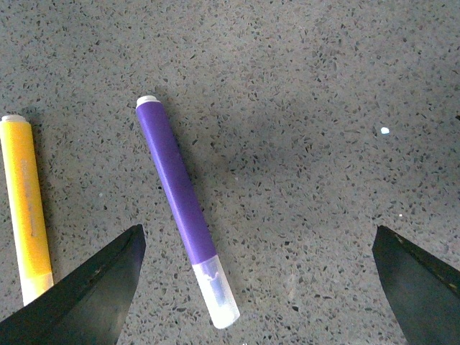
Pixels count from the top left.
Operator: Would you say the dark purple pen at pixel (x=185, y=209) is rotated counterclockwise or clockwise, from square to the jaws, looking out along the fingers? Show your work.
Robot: Ends: upper (x=143, y=96); lower (x=230, y=325)
Axis, lower to upper (right, down, forward): (-0.37, -0.92, 0.10)
Fingers: (0.00, -0.49, 0.87)
Result: Counterclockwise.
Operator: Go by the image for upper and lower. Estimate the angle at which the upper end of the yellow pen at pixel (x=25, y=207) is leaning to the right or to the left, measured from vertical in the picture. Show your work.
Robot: Ends: upper (x=12, y=115); lower (x=38, y=301)
Result: To the left by 8°.
